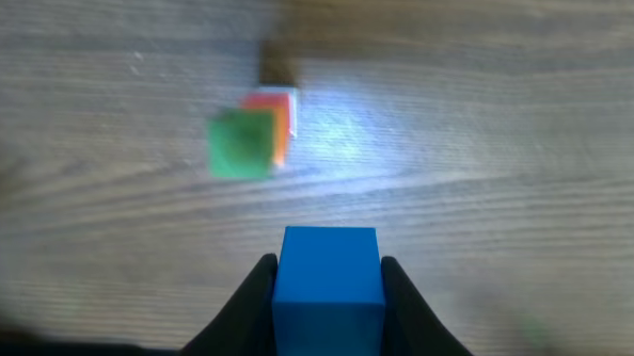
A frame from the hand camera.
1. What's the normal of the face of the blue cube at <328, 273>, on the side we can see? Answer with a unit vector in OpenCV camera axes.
x=0.03, y=-0.85, z=-0.53
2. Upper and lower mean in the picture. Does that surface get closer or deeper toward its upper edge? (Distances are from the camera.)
deeper
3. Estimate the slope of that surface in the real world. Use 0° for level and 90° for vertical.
82°
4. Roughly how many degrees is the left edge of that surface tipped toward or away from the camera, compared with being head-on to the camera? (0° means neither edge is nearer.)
3° toward
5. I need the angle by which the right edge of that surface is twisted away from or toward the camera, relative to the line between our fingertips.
1° away
